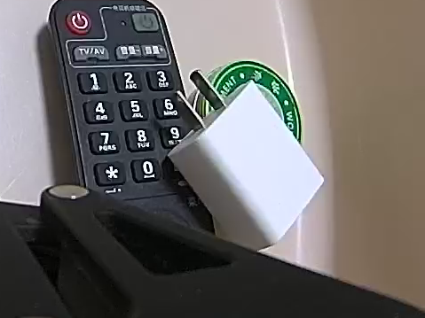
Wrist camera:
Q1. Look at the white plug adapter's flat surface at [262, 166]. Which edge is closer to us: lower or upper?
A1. the lower edge

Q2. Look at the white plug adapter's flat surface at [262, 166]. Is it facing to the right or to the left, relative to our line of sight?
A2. to the right

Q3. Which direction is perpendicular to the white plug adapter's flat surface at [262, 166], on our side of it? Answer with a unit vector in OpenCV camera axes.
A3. x=0.51, y=-0.21, z=-0.83

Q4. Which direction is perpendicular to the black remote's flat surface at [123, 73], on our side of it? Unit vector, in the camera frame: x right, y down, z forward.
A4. x=0.47, y=-0.34, z=-0.81

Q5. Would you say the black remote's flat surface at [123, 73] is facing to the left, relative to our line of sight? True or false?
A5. false

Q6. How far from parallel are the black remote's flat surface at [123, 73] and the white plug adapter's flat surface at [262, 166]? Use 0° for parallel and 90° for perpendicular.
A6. 8 degrees

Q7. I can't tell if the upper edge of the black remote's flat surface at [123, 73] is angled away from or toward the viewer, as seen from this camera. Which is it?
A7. away from the viewer

